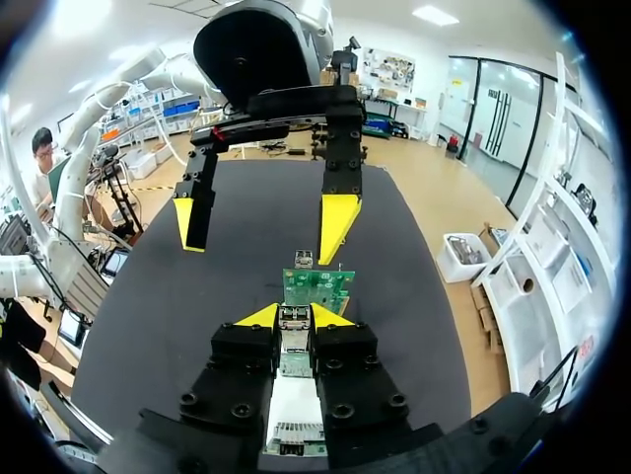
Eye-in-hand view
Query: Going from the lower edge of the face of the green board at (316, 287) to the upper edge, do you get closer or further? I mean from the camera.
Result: closer
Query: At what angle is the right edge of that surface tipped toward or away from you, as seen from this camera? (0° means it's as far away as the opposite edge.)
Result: 1° away
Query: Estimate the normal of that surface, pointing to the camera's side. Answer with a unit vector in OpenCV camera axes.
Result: x=0.01, y=0.65, z=-0.76
